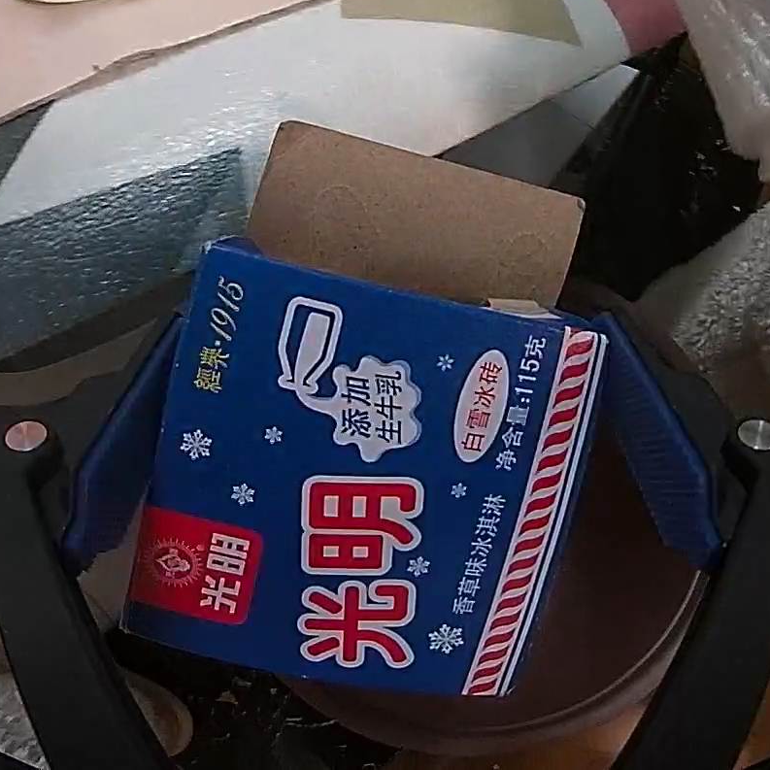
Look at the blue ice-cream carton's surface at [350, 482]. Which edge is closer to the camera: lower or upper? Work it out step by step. Normal (right, down, forward): x=0.14, y=0.12, z=-0.98
Result: Upper
